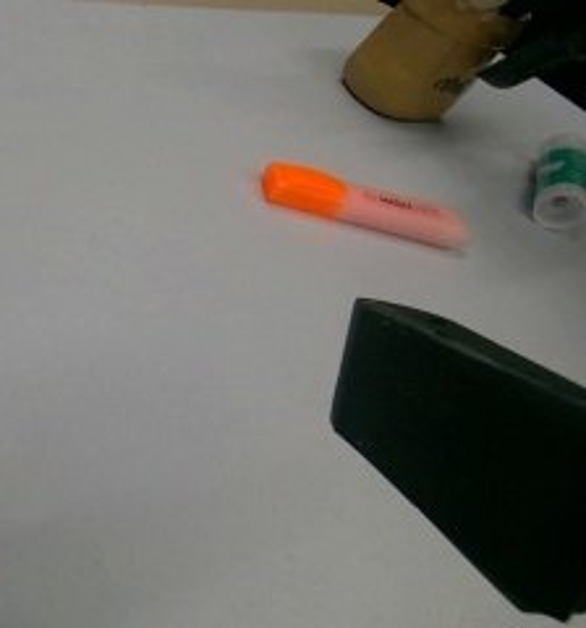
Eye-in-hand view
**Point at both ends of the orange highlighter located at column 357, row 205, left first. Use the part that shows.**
column 260, row 177 and column 468, row 236

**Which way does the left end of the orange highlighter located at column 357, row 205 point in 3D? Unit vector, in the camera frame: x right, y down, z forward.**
[-0.84, -0.24, -0.48]

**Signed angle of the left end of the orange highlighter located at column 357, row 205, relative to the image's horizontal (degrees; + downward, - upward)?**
-16

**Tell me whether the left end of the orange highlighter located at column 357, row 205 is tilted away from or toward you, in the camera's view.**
Toward.

